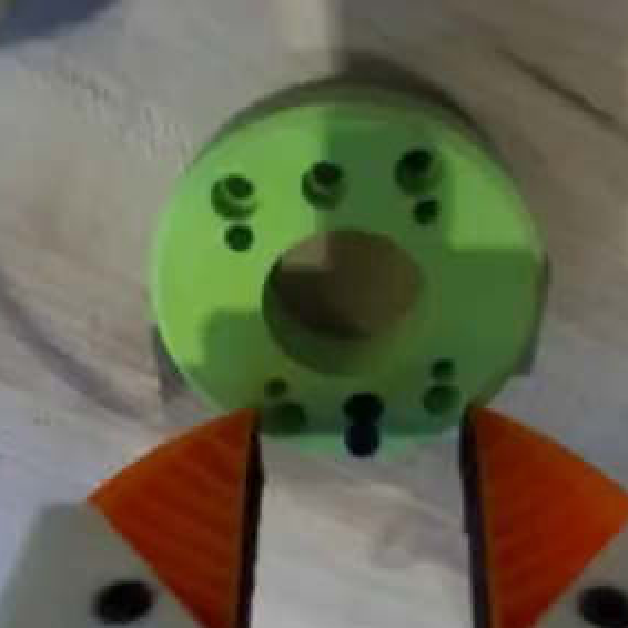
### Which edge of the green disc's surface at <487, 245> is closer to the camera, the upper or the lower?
Upper

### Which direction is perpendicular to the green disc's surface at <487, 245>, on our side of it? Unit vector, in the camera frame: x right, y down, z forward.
[-0.06, 0.49, -0.87]

